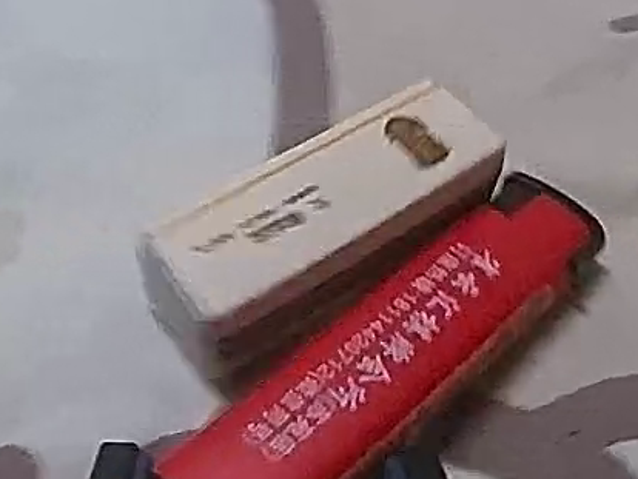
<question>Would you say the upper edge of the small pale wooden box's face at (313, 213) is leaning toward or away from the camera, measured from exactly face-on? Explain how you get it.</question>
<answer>Normal (right, down, forward): (0.05, -0.56, -0.83)
Result: away from the camera</answer>
